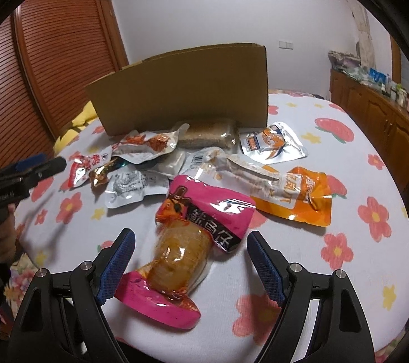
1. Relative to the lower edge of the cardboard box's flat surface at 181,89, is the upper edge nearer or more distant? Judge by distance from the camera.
nearer
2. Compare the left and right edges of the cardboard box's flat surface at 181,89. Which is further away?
the left edge
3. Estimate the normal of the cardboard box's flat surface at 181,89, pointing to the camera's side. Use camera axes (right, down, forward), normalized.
[-0.20, 0.75, -0.63]
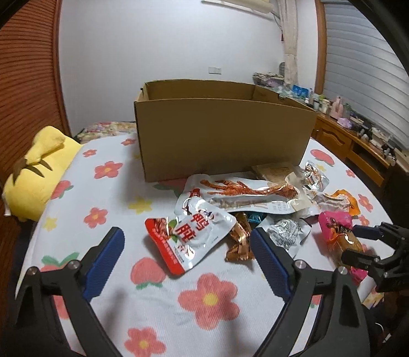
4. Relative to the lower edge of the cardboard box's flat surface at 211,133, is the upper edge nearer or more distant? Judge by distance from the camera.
nearer
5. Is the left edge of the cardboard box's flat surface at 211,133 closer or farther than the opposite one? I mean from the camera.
closer
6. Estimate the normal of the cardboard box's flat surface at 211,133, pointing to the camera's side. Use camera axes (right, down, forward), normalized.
[0.26, 0.65, -0.71]
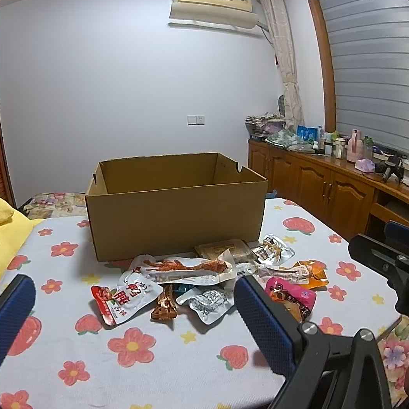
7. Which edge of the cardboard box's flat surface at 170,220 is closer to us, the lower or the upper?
the upper edge
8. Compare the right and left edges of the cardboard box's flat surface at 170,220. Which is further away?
the right edge
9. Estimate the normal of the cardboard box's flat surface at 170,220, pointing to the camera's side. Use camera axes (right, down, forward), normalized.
[0.32, 0.42, -0.85]
